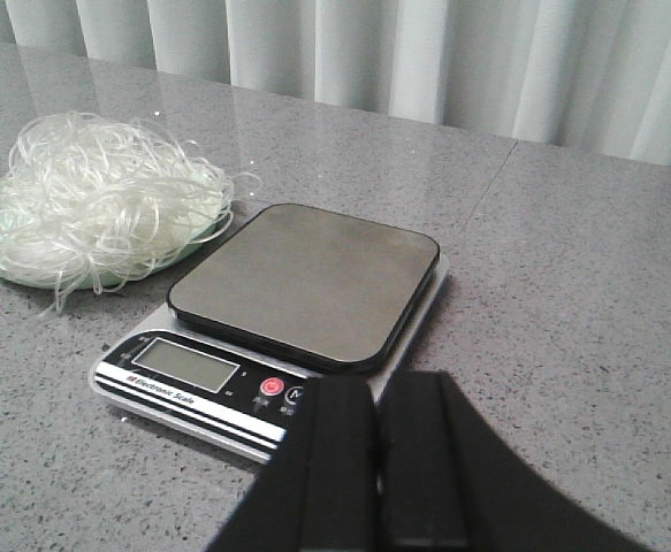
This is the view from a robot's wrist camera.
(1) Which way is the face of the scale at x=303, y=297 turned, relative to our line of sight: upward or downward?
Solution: upward
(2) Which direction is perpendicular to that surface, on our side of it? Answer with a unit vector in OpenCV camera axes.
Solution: x=0.01, y=-0.81, z=-0.59
